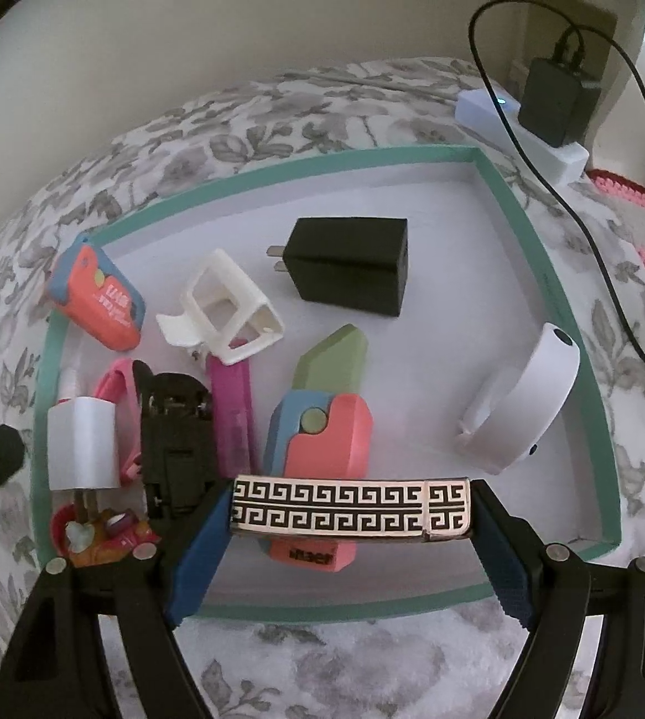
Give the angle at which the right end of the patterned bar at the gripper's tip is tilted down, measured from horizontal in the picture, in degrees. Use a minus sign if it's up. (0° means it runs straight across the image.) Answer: 2
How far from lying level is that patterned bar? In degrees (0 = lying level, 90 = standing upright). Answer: 3 degrees
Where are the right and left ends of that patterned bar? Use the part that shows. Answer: (x=470, y=511) and (x=231, y=501)
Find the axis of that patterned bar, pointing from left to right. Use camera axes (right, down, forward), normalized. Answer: x=0.99, y=0.02, z=-0.13
